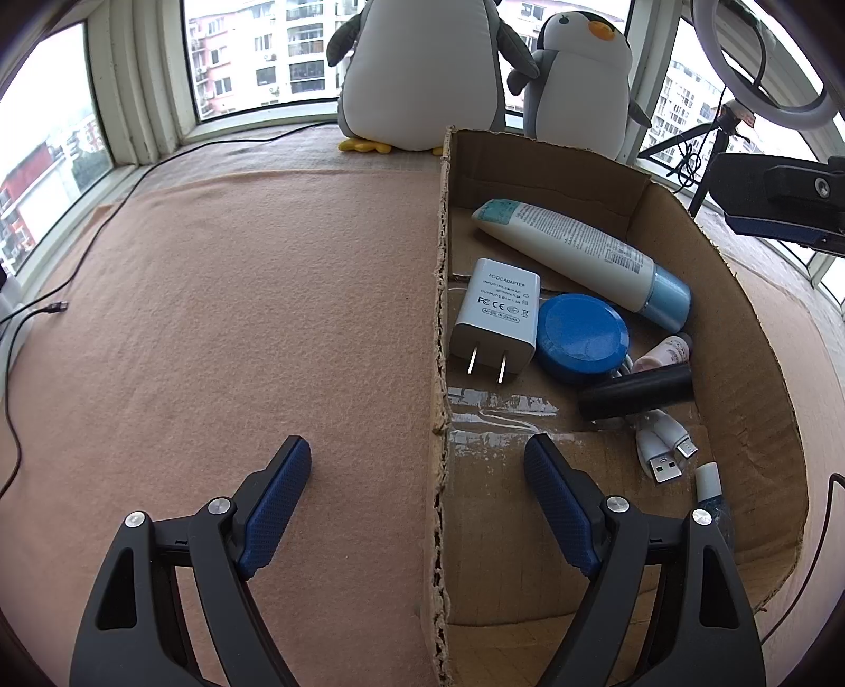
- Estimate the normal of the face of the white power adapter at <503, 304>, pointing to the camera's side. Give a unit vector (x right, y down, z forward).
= (0.06, -0.58, -0.81)
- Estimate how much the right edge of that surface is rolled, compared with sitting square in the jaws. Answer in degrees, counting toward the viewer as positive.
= -2
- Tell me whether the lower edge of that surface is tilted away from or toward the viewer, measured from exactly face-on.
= toward the viewer
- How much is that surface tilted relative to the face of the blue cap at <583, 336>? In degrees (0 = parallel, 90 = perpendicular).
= 10°
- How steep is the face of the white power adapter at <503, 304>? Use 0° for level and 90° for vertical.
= 1°
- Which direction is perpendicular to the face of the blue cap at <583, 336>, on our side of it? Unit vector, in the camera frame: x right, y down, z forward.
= (-0.12, -0.57, -0.81)
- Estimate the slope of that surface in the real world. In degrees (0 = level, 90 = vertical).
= 11°
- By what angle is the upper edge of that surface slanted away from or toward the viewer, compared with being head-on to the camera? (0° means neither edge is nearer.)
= away from the viewer by 38°
